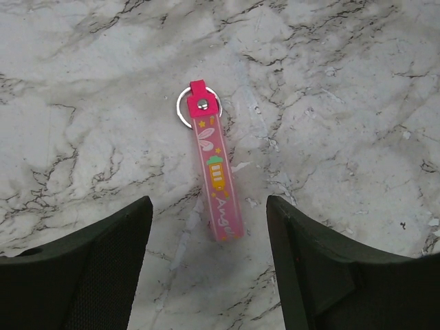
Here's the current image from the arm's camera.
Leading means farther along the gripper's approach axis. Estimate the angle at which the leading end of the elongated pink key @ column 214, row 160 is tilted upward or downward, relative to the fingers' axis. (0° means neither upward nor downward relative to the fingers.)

30° up.

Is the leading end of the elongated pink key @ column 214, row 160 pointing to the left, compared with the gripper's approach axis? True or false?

True.

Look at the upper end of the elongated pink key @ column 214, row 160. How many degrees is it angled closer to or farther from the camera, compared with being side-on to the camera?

13° farther.

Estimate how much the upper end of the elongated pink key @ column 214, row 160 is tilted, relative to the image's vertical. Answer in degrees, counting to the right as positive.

-12

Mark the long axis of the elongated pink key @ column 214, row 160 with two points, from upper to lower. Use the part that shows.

column 197, row 80 and column 231, row 239

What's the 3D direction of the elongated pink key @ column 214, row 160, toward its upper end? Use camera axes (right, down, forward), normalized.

[-0.21, -0.96, 0.18]

